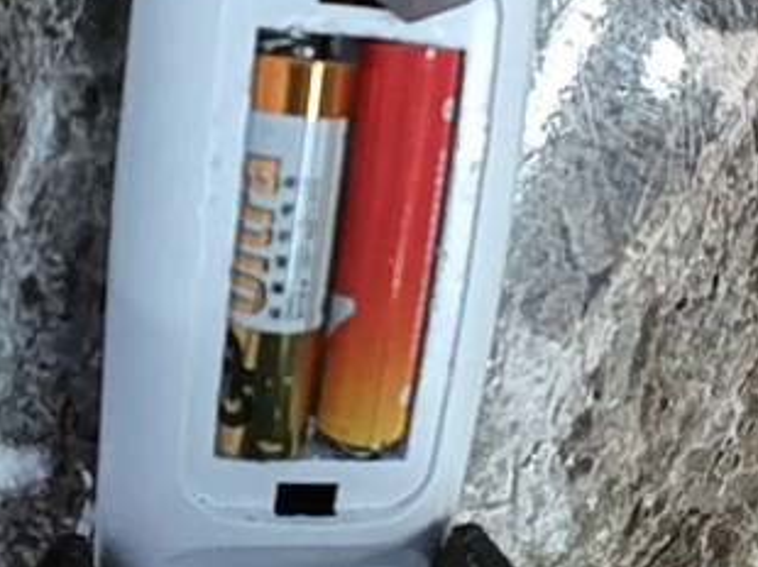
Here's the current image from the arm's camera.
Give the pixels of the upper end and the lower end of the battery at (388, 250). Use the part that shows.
(414, 46) and (356, 453)
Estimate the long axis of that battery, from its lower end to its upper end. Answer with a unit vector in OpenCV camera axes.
[0.14, -0.96, -0.25]
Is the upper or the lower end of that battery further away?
Lower.
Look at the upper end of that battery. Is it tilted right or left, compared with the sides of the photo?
Right.
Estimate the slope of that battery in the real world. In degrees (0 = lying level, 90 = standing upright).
1°.
